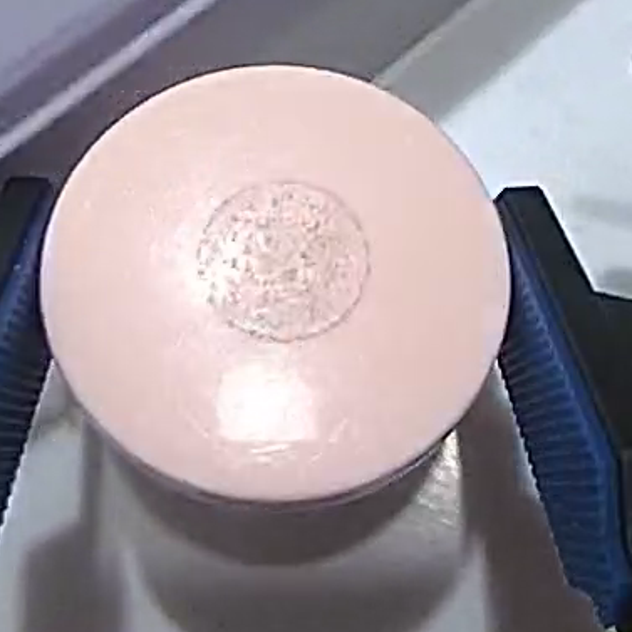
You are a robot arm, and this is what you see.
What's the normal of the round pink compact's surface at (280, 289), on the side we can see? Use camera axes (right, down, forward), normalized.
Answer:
[0.06, -0.29, -0.96]
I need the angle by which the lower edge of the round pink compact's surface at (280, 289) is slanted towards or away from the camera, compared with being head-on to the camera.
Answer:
Towards the camera by 18 degrees.
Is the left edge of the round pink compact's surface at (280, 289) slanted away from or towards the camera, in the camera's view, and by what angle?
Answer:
Towards the camera by 2 degrees.
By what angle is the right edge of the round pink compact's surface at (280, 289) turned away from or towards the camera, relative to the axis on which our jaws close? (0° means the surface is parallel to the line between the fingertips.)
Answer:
0 degrees.
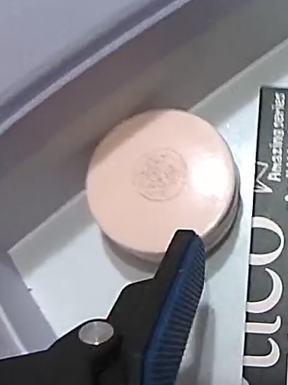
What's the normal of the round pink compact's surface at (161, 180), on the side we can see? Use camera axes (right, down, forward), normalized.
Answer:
[-0.23, -0.32, -0.92]
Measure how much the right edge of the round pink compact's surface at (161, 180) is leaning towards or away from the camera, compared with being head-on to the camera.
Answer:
Towards the camera by 12 degrees.
